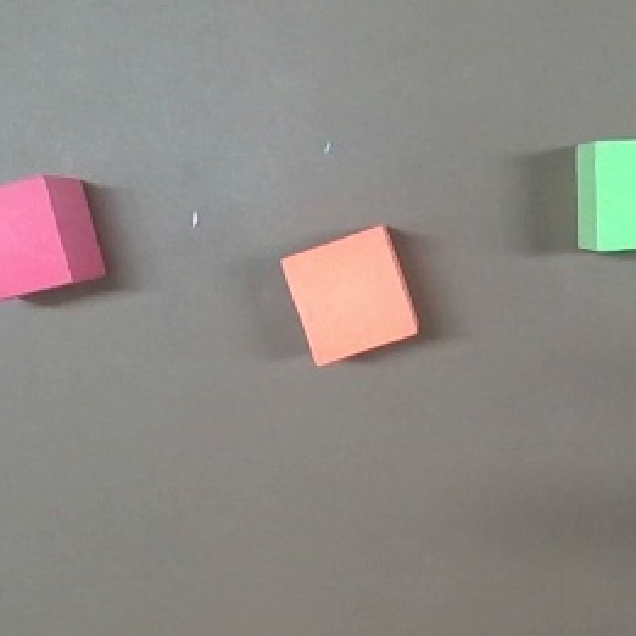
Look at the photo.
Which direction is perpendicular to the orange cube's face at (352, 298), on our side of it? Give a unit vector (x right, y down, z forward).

(-0.13, 0.07, -0.99)

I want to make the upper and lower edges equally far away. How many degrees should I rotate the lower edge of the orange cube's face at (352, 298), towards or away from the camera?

Turn it 3 deg towards the camera

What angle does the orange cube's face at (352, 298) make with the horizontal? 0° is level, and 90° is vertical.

2 deg

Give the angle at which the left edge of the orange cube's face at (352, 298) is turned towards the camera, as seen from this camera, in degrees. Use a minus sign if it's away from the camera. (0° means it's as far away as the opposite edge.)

-5

